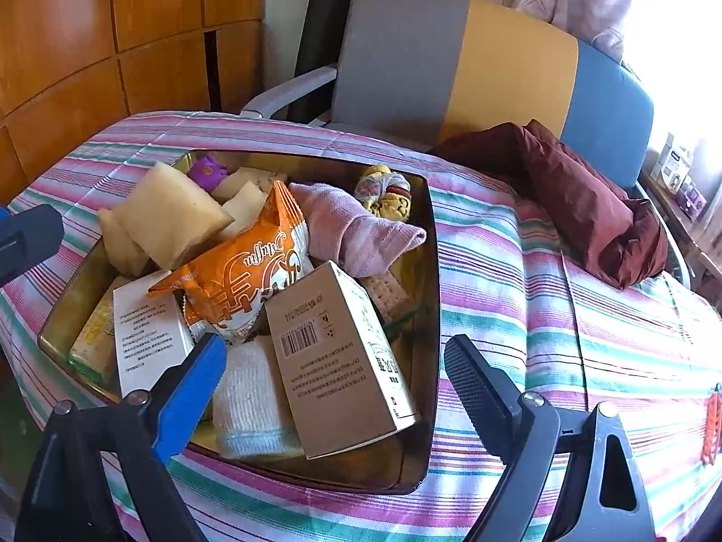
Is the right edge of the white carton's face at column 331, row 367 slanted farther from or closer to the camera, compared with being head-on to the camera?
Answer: Closer to the camera
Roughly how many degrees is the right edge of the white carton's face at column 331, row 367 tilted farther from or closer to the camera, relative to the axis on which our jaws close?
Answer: Closer to the camera by 27 degrees
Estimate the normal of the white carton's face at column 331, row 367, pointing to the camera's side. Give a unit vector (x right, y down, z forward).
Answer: [-0.38, -0.39, -0.83]
